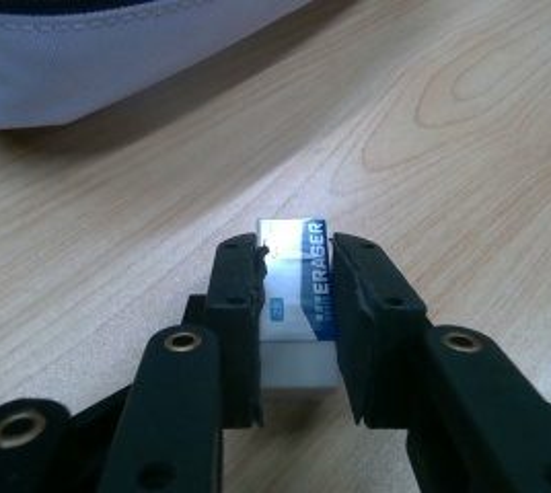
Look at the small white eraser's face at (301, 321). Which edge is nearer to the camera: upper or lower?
The lower edge.

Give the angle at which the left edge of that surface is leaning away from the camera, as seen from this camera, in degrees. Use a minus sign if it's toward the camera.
-7

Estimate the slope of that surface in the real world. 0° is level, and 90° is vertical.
1°.

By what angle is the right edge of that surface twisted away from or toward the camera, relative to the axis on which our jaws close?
1° away from the camera.

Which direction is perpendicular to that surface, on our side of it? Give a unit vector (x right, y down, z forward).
x=0.06, y=-0.54, z=-0.84

